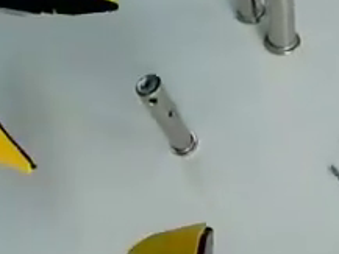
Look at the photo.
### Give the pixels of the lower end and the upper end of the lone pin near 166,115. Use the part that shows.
190,153 and 143,77

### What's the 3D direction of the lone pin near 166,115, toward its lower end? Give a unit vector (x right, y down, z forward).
x=0.32, y=0.48, z=0.81

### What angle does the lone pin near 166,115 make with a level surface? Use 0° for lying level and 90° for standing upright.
89 degrees.

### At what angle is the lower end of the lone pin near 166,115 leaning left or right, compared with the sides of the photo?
32 degrees right.

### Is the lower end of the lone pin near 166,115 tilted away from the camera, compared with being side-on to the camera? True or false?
True.

